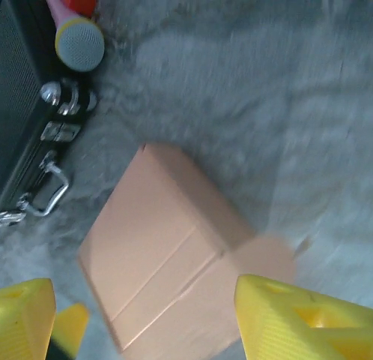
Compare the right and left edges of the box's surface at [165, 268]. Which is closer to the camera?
the right edge

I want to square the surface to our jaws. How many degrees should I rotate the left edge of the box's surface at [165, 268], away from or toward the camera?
turn it toward the camera by 47 deg

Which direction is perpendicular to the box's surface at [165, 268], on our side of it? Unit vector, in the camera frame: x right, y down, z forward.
(-0.63, 0.01, -0.78)

